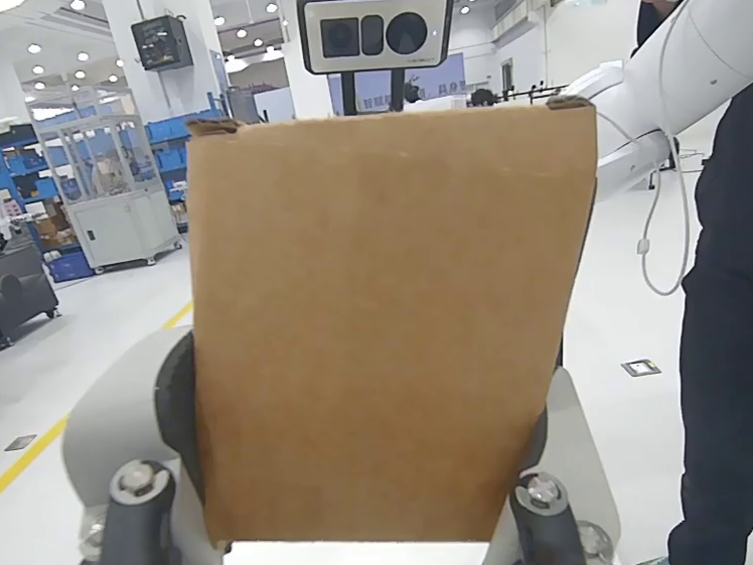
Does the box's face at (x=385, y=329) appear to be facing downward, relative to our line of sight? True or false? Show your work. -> Normal (right, down, forward): (0.02, 0.11, -0.99)
Result: true
